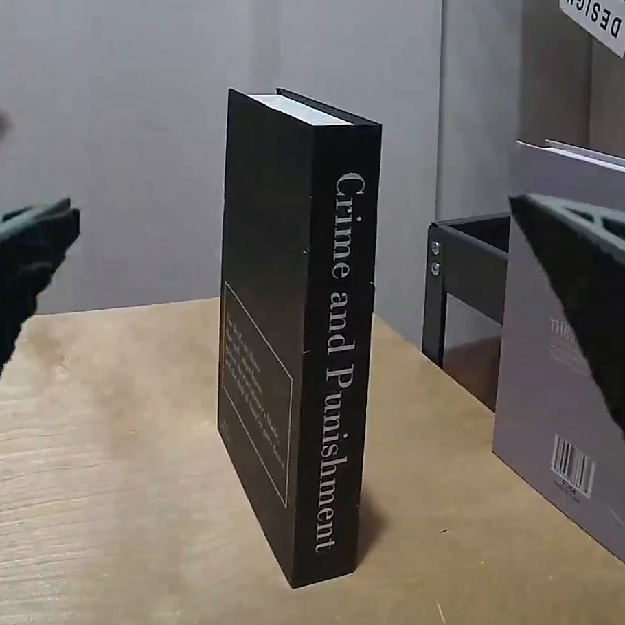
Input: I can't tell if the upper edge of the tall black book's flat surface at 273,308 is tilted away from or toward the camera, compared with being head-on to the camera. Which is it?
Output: Toward
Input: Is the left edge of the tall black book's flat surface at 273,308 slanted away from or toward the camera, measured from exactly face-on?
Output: Away
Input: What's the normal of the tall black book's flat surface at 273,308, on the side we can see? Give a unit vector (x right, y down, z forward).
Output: x=-0.92, y=0.12, z=-0.36
